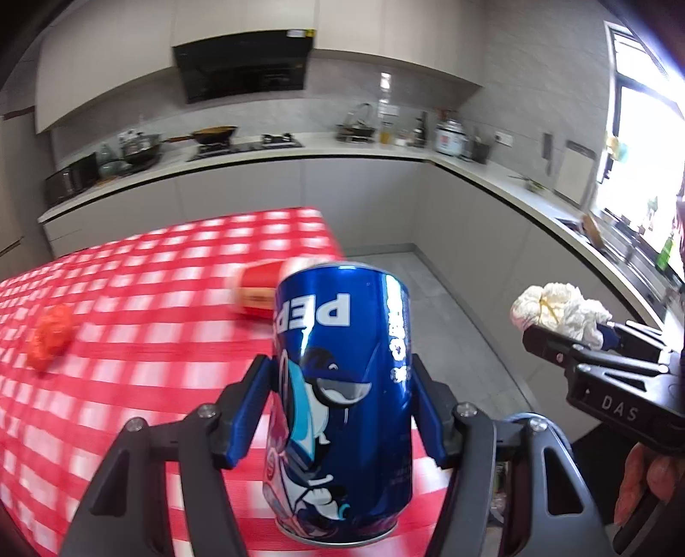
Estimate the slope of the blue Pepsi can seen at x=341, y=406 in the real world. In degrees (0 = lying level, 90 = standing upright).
25°.
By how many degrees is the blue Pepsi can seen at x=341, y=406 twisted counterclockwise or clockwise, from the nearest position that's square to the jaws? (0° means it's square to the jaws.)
3° counterclockwise.
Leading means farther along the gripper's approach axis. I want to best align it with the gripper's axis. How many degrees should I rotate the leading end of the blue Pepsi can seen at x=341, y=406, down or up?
Turn it 50° down.
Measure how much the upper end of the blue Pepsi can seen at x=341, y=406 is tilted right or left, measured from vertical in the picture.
2° left.
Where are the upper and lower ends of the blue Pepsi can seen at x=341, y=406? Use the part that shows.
x=335, y=262 and x=346, y=546
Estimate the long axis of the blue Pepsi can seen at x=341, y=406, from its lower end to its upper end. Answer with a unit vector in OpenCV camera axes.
x=-0.05, y=-0.89, z=0.46
